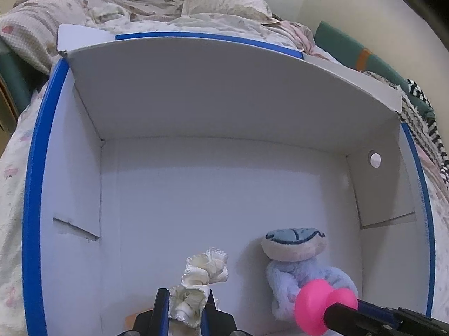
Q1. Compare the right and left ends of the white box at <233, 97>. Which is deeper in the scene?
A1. The right end

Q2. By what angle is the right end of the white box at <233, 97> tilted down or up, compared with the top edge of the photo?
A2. 7° down

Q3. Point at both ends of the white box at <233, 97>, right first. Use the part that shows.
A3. <390, 145> and <69, 105>

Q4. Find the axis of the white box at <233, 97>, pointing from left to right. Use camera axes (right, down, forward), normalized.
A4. x=0.96, y=0.02, z=0.29

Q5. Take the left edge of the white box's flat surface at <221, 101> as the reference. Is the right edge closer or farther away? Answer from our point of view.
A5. Farther away

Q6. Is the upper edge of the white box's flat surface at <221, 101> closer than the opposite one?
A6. Yes

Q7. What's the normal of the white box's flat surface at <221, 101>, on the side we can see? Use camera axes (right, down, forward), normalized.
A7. x=0.12, y=0.90, z=-0.43

